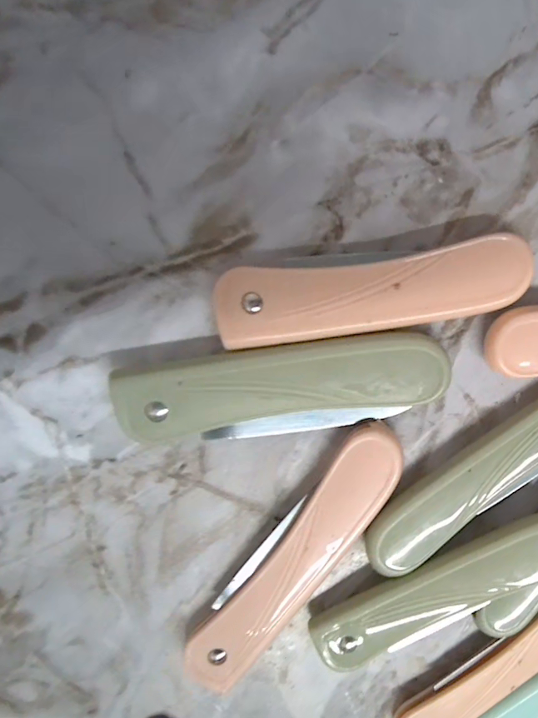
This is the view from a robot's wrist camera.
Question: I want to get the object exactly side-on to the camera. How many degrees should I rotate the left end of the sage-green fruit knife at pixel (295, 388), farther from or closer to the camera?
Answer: turn it 3° closer to the camera

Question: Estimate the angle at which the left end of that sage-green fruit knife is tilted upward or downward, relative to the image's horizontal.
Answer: 8° downward

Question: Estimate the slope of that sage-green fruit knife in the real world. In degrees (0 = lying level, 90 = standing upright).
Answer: 2°

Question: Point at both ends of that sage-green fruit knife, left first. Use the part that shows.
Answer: (113, 412) and (450, 367)

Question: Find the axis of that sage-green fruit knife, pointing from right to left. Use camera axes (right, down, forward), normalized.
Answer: (-0.99, 0.13, 0.08)

